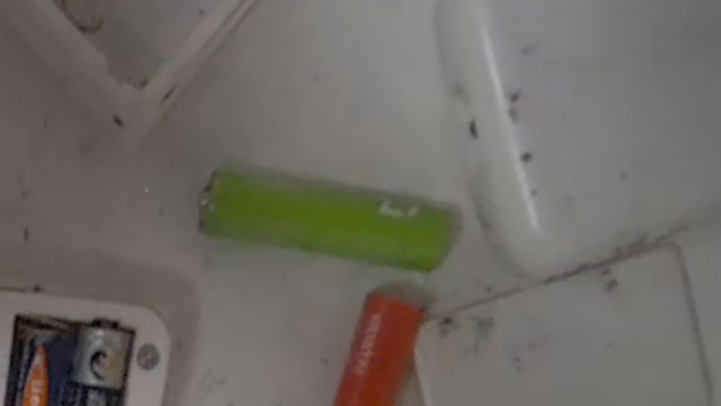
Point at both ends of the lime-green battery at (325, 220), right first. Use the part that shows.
(453, 246) and (203, 196)
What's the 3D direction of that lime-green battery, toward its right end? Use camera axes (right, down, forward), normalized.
[0.94, 0.23, 0.25]
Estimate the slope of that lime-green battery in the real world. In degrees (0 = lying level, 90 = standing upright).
1°.
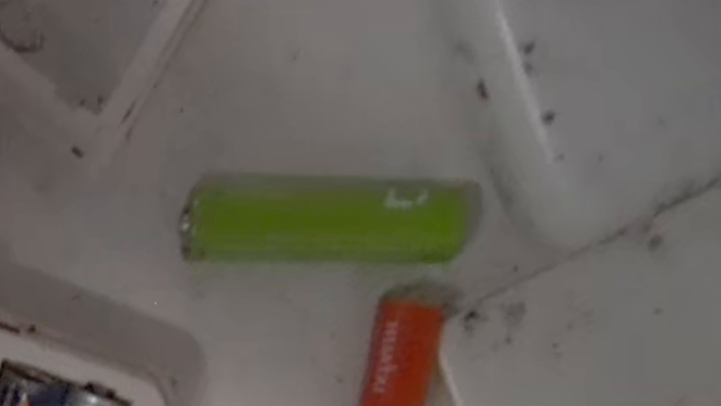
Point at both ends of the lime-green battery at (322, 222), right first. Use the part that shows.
(475, 226) and (180, 218)
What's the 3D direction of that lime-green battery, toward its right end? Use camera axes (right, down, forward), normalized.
[0.96, 0.10, 0.25]
